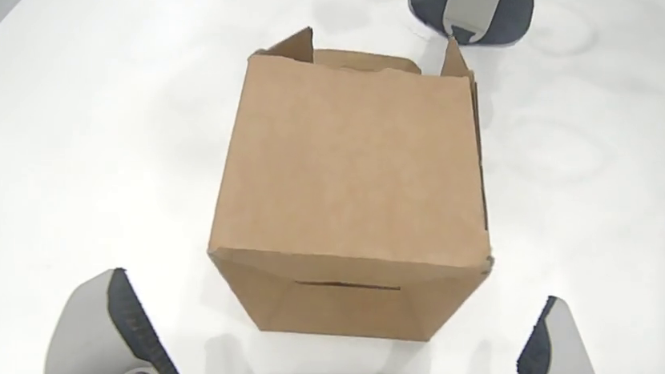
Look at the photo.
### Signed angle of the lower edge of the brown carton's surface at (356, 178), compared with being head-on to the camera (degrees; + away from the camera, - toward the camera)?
-37

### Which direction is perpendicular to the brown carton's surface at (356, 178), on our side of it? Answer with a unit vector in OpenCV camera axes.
[0.03, -0.59, -0.81]

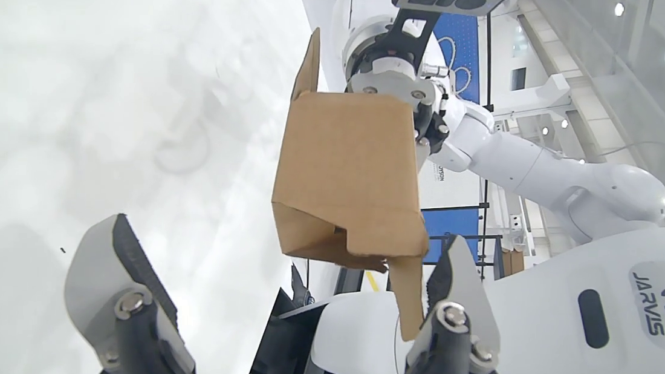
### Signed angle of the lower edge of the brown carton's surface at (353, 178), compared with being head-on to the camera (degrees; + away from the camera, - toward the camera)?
-37

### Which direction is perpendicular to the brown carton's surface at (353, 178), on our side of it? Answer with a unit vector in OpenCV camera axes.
[0.07, -0.57, -0.82]

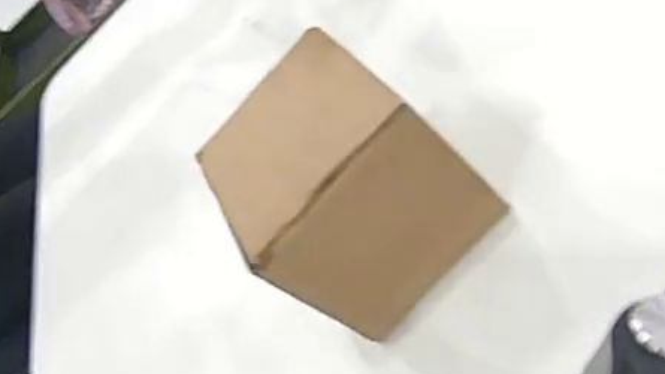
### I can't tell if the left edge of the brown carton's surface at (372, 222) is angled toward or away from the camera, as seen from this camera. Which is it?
toward

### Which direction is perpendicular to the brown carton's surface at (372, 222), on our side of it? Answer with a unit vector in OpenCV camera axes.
[0.38, 0.49, -0.78]

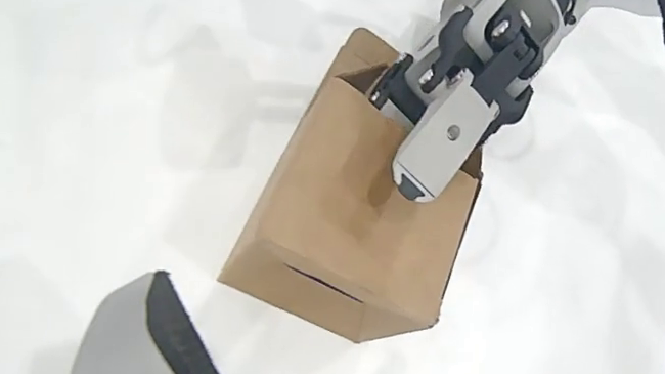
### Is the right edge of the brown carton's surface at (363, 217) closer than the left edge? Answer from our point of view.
no

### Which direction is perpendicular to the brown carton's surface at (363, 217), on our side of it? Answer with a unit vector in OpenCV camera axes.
[0.35, -0.28, -0.89]

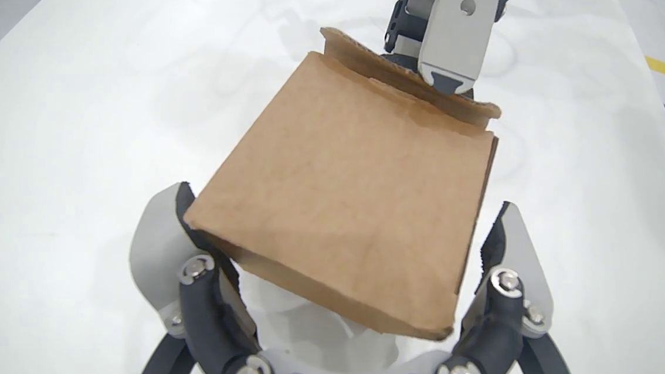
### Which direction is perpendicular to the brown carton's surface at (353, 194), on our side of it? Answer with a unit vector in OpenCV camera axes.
[0.08, -0.45, -0.89]

